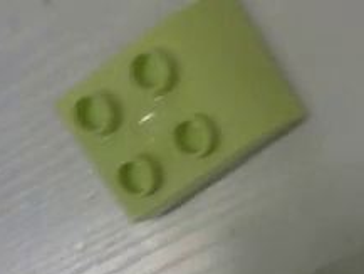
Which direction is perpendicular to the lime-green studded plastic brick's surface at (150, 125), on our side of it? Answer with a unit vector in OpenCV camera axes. (-0.22, -0.06, -0.97)
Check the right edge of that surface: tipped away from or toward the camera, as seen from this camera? toward the camera
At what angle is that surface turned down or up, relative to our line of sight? up by 4 deg
